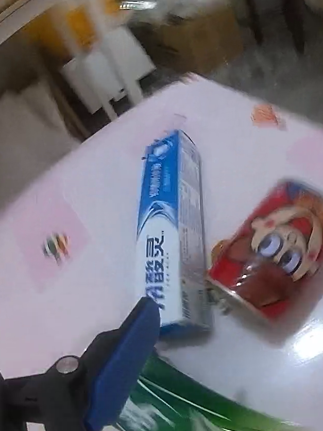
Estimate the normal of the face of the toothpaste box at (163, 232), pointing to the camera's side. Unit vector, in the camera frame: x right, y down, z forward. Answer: (-0.58, -0.49, -0.65)
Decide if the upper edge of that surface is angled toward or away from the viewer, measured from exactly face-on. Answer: Away.
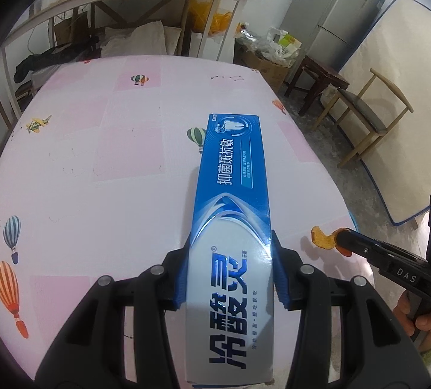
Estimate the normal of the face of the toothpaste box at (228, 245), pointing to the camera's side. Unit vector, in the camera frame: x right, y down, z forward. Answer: (-0.02, -0.50, -0.86)
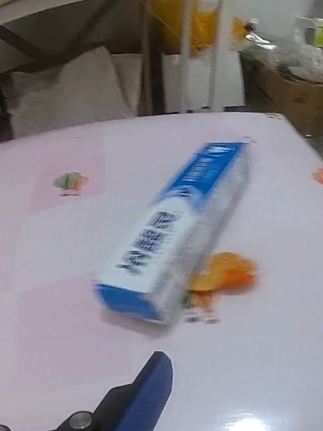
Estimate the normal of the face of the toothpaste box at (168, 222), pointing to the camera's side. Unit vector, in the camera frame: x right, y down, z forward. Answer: (-0.25, -0.78, -0.57)
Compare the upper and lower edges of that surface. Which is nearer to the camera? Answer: The lower edge.
